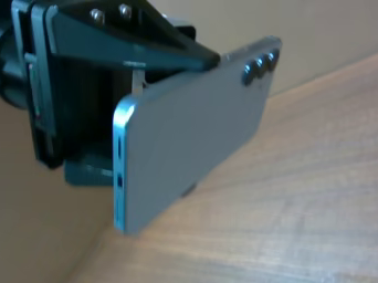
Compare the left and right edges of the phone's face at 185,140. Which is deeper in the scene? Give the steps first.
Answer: Normal (right, down, forward): [0.81, 0.35, -0.47]
Result: the right edge
